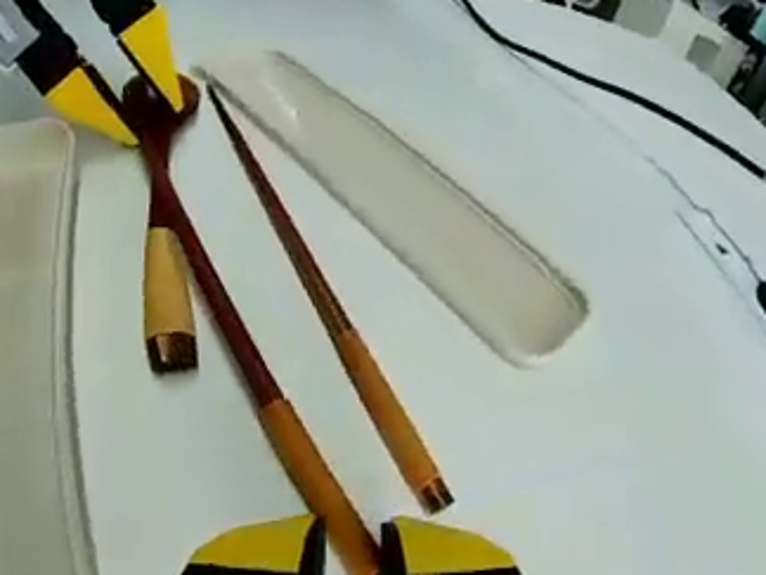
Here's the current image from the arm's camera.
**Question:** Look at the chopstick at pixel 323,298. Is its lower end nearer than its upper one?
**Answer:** yes

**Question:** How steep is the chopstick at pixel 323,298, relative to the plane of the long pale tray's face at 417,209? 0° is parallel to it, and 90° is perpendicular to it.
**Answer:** 1°

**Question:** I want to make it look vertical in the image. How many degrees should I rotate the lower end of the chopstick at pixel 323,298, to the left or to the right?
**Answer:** turn it 29° left

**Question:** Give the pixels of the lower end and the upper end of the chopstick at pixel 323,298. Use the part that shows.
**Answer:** 443,509 and 207,84

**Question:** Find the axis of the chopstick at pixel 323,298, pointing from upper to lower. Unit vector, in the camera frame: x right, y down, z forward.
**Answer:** [0.47, 0.73, -0.49]

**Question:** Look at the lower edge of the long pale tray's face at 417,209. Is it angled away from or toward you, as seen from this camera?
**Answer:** toward

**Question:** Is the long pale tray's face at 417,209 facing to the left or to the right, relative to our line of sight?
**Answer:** right

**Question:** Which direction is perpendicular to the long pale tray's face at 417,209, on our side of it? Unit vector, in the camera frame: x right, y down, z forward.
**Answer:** [0.25, -0.63, -0.73]

